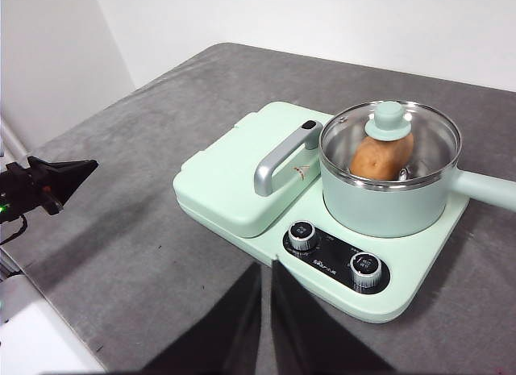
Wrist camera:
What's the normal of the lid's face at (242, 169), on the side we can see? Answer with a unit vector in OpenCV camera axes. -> (-0.18, -0.70, -0.69)
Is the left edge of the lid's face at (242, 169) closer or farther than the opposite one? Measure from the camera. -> farther
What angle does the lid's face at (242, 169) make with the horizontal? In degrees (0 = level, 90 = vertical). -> 1°
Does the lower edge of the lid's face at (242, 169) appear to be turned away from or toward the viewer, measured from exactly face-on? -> toward the viewer
